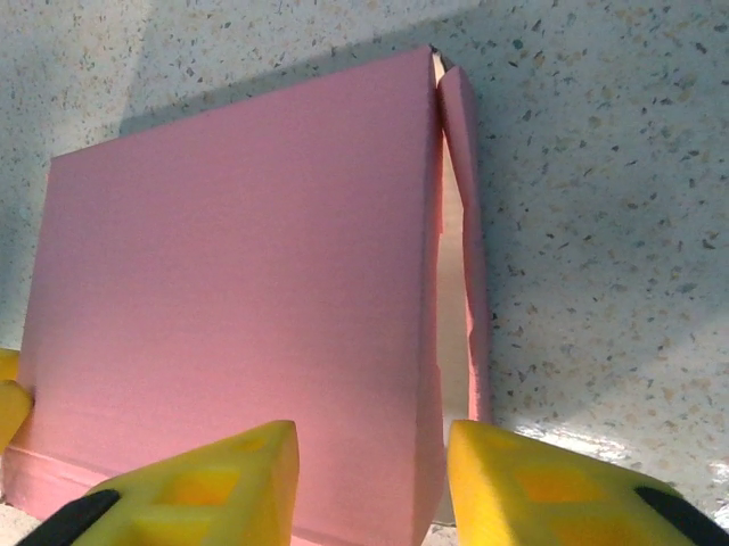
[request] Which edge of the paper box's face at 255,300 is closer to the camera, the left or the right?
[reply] the right edge
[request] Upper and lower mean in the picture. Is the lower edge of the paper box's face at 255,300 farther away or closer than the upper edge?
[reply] closer
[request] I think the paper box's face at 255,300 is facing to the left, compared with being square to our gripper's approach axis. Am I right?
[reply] yes
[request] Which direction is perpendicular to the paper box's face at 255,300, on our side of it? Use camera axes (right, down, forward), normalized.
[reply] [-0.46, -0.16, -0.87]
